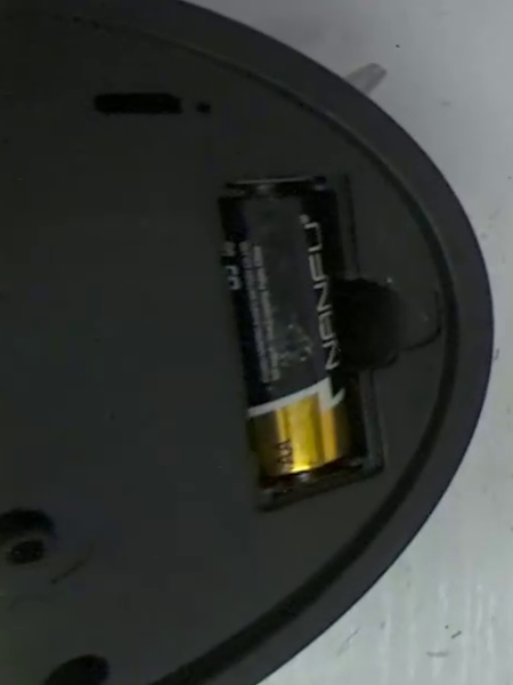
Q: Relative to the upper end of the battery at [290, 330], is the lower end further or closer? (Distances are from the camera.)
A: Further
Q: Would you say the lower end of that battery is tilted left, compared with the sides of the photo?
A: Nope
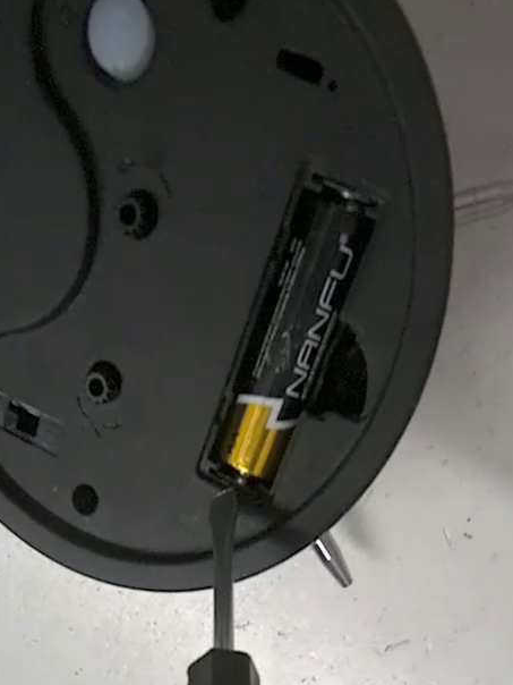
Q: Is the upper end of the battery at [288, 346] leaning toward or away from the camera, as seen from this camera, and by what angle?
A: Toward by 2°
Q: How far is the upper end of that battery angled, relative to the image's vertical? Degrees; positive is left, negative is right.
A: -19
